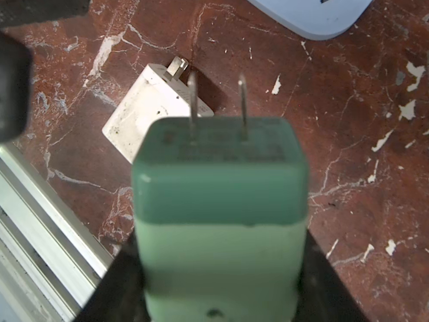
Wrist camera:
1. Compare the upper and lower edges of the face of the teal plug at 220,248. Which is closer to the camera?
Upper
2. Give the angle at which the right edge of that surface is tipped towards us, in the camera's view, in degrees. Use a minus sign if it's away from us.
2
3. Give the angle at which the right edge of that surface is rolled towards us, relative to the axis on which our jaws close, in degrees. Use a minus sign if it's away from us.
2
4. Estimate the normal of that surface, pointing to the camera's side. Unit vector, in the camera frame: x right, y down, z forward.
x=-0.04, y=0.56, z=-0.83
